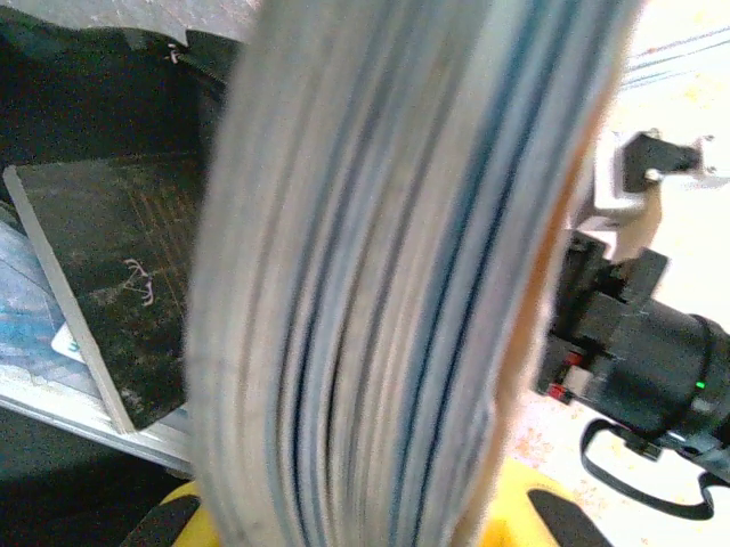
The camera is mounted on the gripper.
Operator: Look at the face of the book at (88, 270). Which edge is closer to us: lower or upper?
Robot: lower
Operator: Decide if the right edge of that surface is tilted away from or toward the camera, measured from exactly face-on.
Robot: away
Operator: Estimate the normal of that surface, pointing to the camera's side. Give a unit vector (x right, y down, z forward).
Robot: x=0.86, y=-0.17, z=-0.48
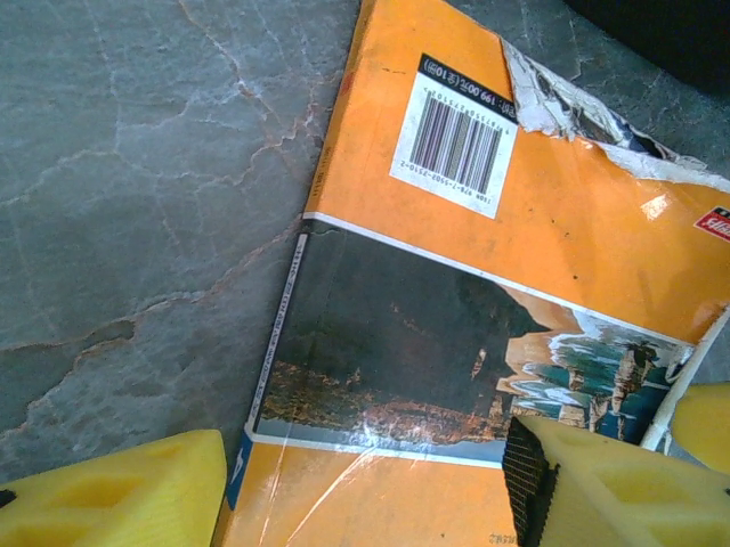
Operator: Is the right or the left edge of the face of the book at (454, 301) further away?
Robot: right
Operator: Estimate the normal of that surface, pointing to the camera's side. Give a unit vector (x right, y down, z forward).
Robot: x=0.40, y=0.06, z=-0.91
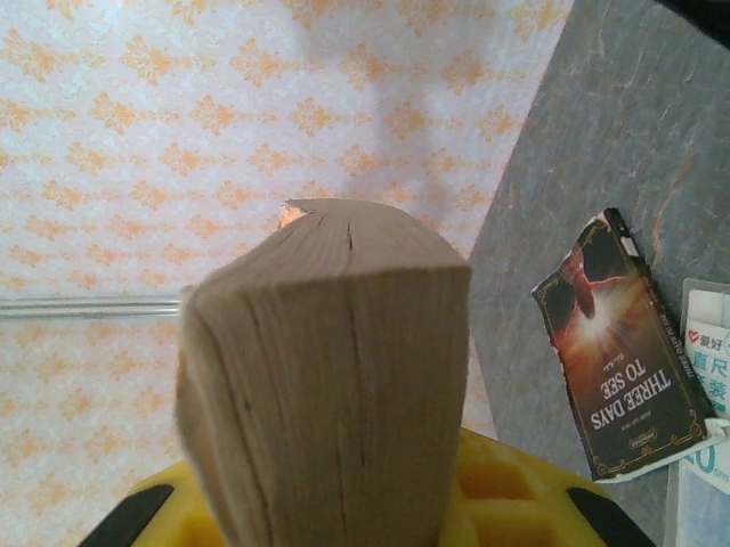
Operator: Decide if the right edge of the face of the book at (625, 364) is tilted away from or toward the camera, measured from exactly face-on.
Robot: toward
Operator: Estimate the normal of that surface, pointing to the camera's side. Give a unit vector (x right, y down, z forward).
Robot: x=-0.99, y=-0.03, z=-0.11
